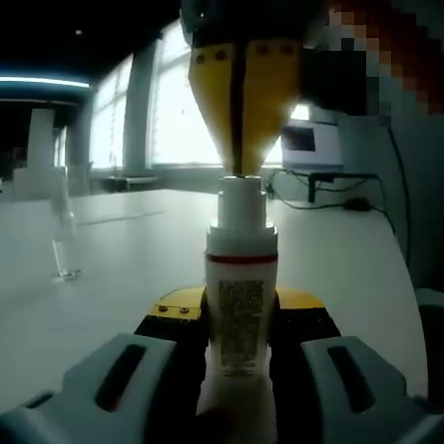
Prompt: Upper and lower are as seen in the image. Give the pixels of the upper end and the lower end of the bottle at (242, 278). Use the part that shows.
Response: (242, 176) and (240, 378)

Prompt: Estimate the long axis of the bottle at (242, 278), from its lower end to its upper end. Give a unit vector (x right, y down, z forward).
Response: [-0.01, -0.99, -0.14]

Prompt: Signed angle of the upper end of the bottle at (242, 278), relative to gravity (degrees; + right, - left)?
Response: -1

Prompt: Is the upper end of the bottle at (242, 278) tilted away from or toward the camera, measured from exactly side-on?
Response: toward the camera

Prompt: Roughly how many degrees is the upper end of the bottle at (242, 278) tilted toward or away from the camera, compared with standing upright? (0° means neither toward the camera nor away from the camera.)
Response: 6° away from the camera

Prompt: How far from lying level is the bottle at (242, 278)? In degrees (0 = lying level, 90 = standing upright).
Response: 84°

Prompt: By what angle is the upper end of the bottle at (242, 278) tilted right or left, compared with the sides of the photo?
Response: 0°

